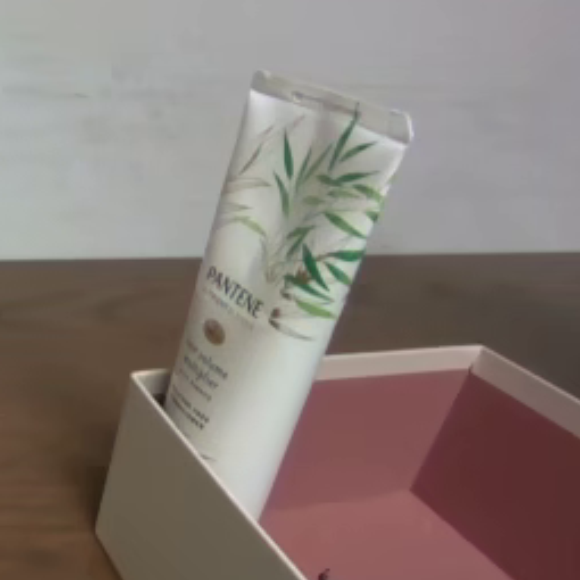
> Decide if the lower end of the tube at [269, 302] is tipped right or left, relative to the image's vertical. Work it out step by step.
Ends: lower [206, 502]; upper [336, 80]
Result: Left
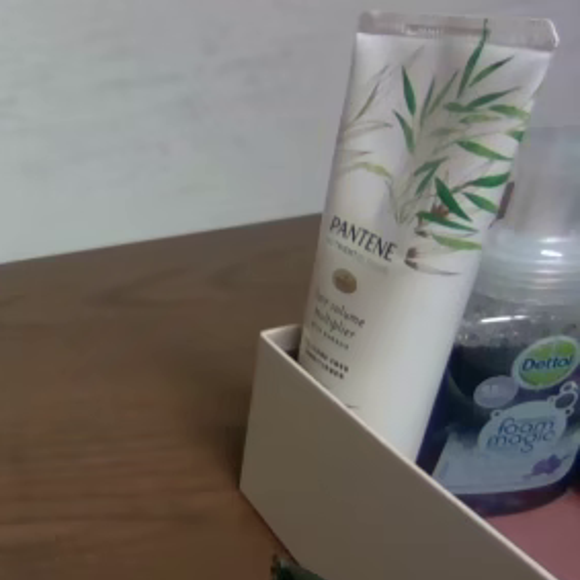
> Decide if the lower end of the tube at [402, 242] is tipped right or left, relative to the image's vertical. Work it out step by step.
Ends: lower [351, 445]; upper [463, 3]
Result: Left
